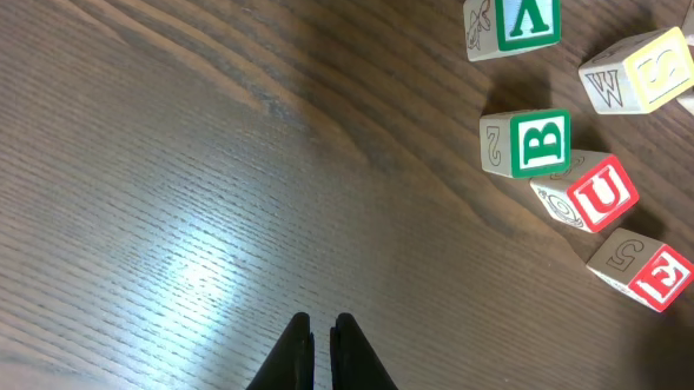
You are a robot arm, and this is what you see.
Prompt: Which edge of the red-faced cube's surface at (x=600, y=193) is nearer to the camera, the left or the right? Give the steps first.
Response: Normal (right, down, forward): (0.14, 0.20, -0.97)
Result: the left edge

